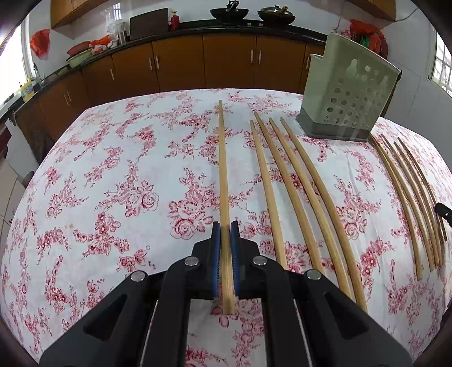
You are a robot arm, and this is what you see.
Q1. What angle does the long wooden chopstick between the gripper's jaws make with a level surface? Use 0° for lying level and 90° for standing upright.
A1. 1 deg.

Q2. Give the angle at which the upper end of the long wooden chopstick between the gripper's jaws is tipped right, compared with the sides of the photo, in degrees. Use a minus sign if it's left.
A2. -2

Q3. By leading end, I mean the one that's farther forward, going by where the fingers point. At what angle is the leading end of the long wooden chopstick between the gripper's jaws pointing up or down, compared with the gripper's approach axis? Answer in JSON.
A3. {"direction": "up", "degrees": 35}

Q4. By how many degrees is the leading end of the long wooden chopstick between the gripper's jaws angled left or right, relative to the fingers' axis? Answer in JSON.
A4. {"direction": "left", "degrees": 2}

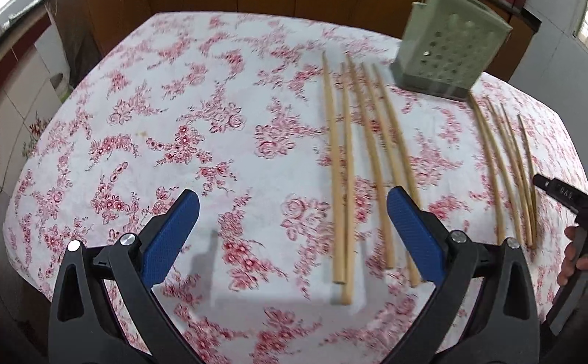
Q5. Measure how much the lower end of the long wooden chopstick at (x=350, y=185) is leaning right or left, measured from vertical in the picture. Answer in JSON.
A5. {"direction": "right", "degrees": 1}

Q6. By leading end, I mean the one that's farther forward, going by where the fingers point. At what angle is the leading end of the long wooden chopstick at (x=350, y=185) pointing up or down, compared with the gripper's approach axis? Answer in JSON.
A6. {"direction": "up", "degrees": 34}

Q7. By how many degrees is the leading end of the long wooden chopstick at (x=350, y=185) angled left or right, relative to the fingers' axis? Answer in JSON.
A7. {"direction": "right", "degrees": 7}

